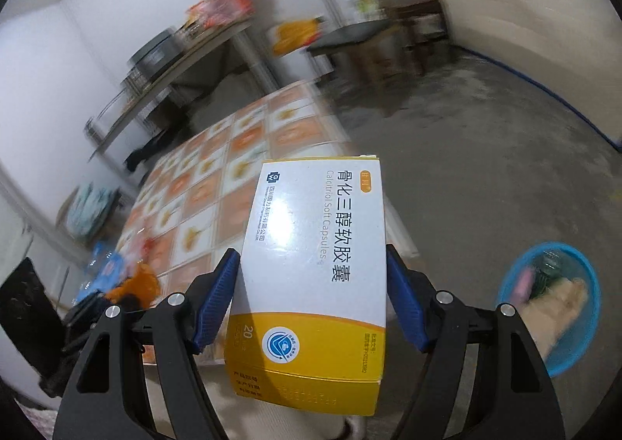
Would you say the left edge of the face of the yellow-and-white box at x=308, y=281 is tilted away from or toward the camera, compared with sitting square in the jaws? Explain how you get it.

Normal (right, down, forward): (-0.15, -0.46, -0.87)
Line between the fingertips: (1.00, 0.00, 0.01)
Result: away

